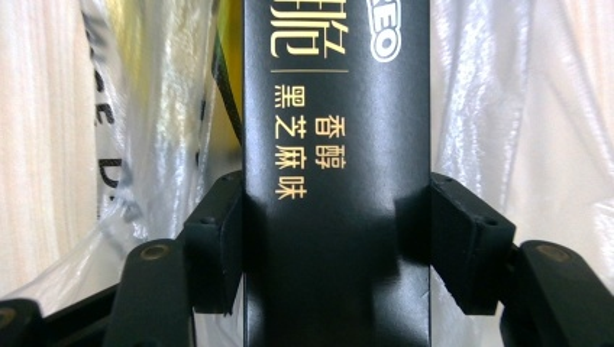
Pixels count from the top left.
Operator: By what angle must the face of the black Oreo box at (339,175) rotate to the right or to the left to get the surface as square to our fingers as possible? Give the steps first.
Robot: Normal (right, down, forward): x=0.03, y=0.00, z=-1.00
Fingers: x=-0.01, y=-0.31, z=0.95
Result: Turn it to the left by 1°.
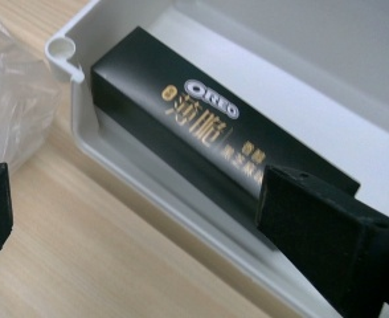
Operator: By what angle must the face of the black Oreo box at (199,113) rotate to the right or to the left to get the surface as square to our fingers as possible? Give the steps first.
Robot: Normal (right, down, forward): x=0.26, y=-0.31, z=-0.91
Fingers: x=-0.27, y=-0.31, z=0.91
Result: Turn it to the right by 1°.
